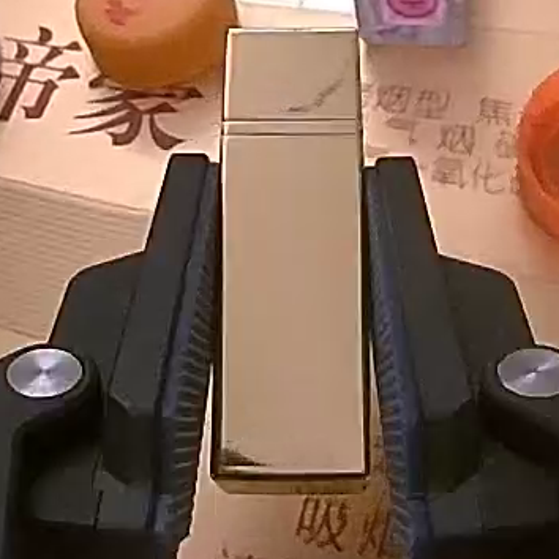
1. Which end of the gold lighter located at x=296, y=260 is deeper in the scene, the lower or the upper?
the upper end
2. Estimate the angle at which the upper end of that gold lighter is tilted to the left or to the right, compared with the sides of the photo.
1 degree to the right
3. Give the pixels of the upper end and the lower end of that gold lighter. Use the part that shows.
x=300, y=28 and x=292, y=490
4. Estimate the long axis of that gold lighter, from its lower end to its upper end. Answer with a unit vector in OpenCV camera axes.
(0.02, -0.93, 0.36)
